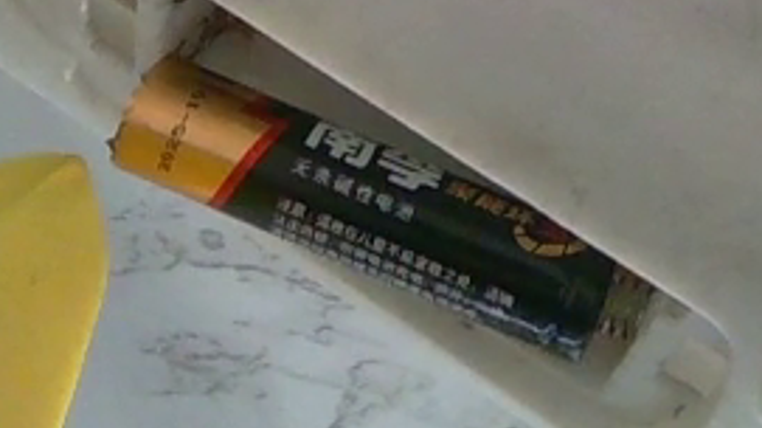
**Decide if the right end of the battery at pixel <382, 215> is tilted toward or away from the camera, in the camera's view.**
Toward

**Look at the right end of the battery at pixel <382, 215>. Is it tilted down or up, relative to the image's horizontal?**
Down

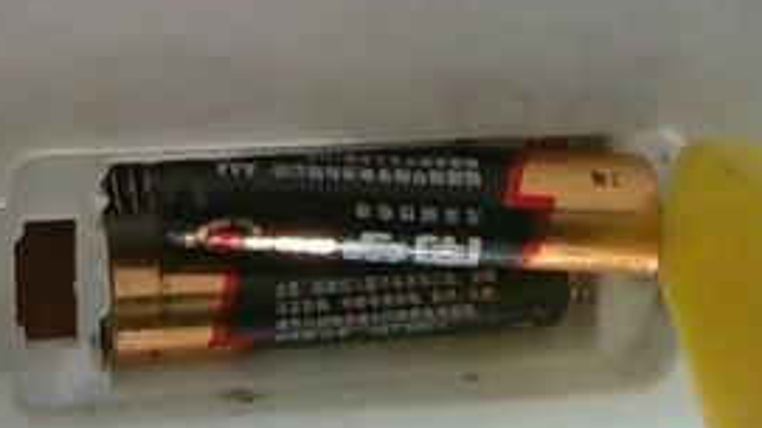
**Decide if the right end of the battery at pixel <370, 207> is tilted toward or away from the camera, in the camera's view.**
Away

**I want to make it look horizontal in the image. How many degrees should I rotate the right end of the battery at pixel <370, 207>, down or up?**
0°

